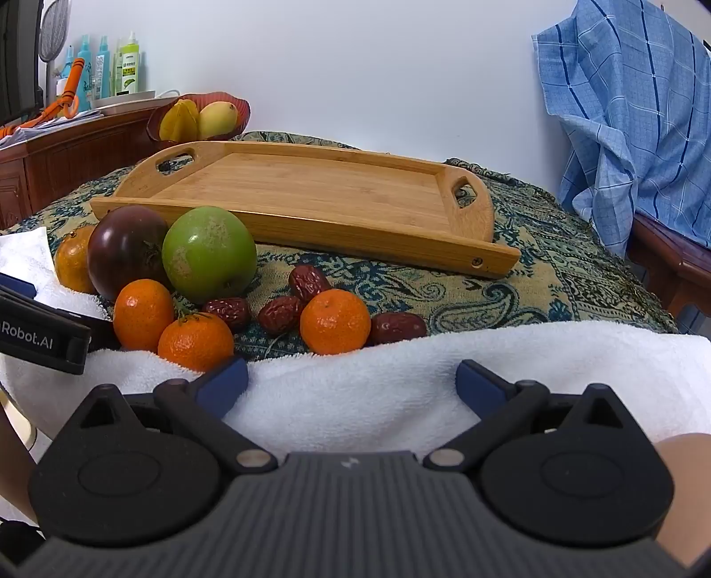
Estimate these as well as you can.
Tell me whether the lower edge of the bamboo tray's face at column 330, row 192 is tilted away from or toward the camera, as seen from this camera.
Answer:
Toward.
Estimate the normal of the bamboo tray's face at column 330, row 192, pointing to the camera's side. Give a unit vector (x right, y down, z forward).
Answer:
(0.10, -0.82, -0.56)
